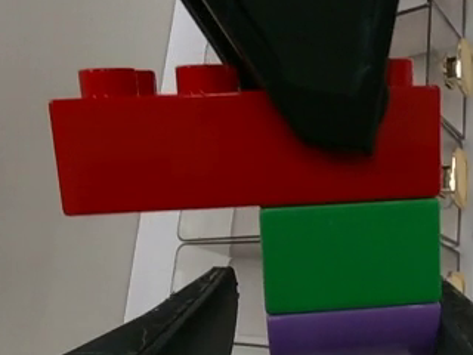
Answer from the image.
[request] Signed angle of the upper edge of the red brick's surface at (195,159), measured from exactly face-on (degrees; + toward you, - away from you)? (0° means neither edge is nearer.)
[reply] 7
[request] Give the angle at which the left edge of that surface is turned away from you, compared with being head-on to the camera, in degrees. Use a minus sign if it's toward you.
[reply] 8
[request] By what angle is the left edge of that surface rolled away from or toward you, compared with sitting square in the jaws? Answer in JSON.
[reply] {"direction": "toward", "degrees": 6}
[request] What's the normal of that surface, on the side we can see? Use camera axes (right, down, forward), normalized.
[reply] (-0.08, 0.15, -0.99)
